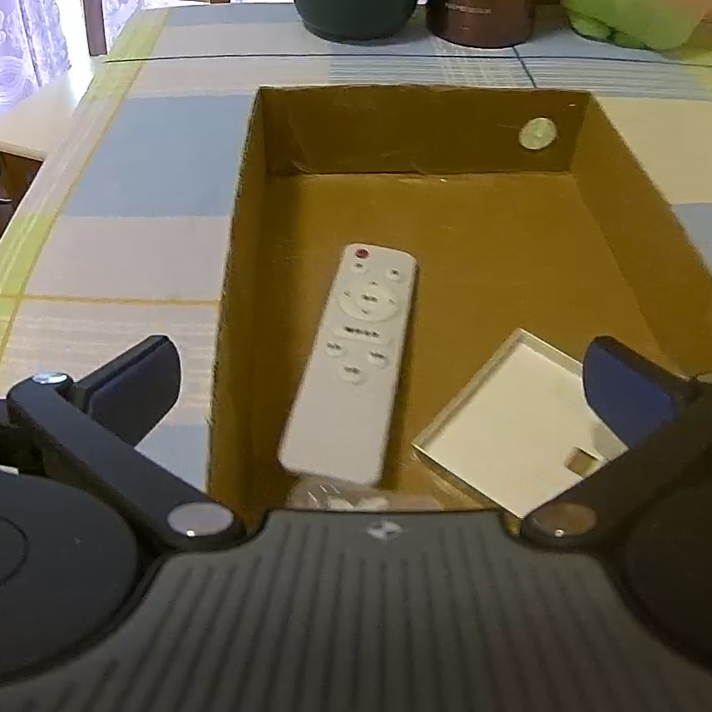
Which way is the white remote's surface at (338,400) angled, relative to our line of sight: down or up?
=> up
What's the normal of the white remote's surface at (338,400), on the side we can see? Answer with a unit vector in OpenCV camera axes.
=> (0.10, -0.66, -0.75)
